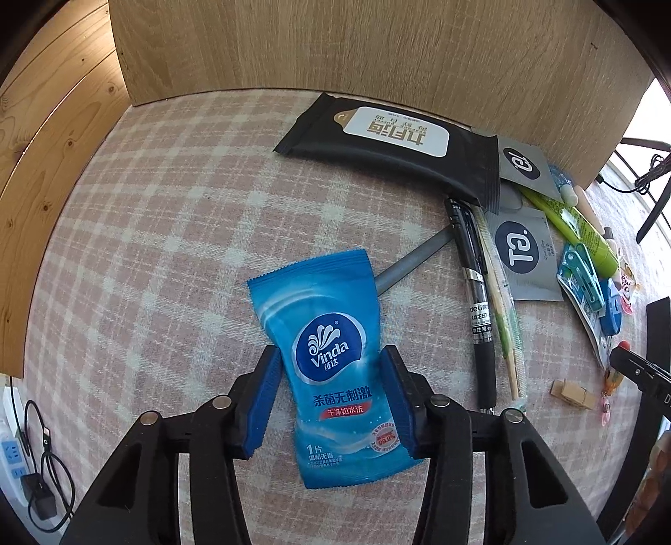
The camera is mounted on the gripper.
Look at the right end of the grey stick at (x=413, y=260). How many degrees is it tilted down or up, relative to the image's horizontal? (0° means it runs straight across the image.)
36° up
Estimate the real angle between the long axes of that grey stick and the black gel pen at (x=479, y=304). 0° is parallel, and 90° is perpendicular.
59°
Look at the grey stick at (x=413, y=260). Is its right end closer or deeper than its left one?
deeper
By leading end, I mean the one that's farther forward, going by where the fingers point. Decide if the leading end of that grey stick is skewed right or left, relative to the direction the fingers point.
right
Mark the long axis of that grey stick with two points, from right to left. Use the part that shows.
(x=452, y=230) and (x=373, y=289)
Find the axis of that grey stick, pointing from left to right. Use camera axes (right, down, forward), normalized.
x=0.82, y=-0.54, z=0.20
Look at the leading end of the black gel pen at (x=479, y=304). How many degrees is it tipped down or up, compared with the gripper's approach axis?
62° up
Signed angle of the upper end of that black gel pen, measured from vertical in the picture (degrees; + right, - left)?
-8
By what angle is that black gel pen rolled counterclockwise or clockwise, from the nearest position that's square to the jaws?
4° counterclockwise
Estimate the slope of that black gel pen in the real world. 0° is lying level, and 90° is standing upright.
2°
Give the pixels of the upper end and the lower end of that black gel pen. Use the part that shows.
(x=455, y=196) and (x=485, y=414)
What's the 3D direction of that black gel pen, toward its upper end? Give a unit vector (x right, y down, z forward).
x=-0.07, y=-0.96, z=0.27
